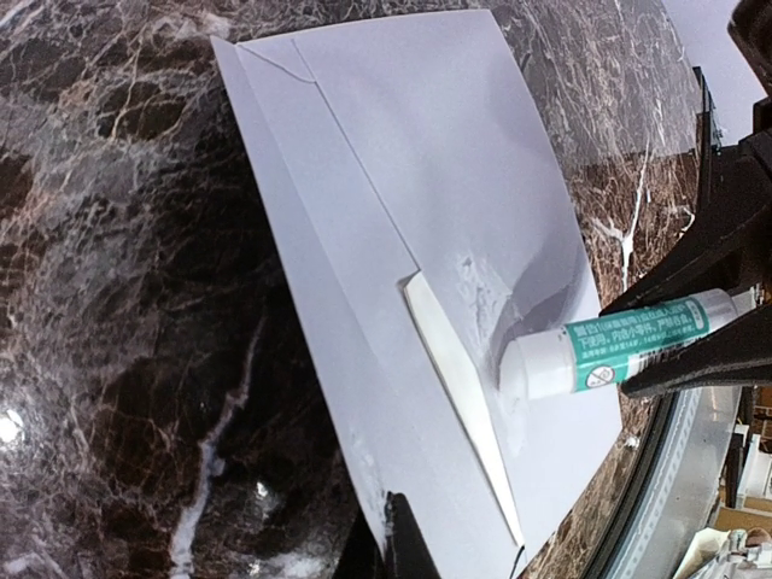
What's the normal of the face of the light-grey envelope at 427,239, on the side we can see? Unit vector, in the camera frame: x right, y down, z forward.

(0.57, -0.01, -0.82)

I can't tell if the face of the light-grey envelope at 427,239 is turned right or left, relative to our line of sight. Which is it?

Right

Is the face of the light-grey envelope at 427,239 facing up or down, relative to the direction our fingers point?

Up

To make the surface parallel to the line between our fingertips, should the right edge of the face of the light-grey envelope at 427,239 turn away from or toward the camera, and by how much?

Turn it 34 deg toward the camera

